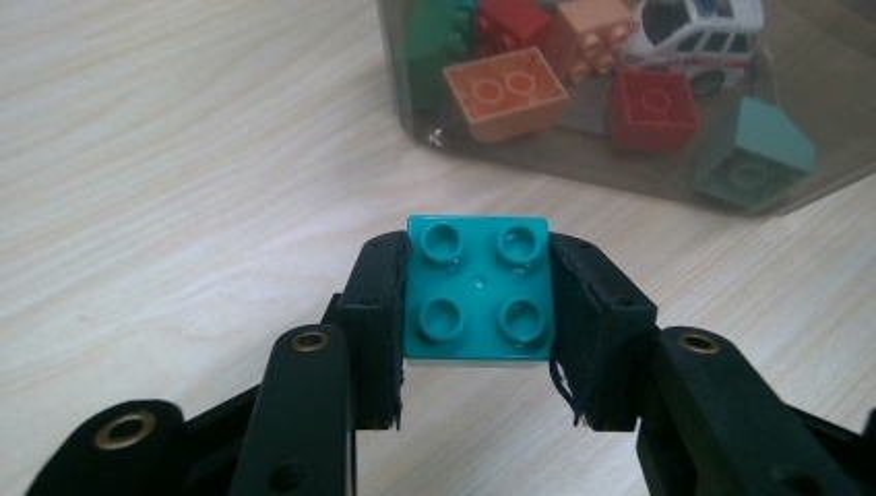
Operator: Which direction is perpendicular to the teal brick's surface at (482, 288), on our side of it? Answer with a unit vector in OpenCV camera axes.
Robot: (0.02, -0.33, -0.95)
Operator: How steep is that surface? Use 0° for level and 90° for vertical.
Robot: 6 degrees
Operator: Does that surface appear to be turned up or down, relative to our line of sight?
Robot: up
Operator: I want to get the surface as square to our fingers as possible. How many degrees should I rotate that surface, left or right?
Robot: turn it left by 1 degree
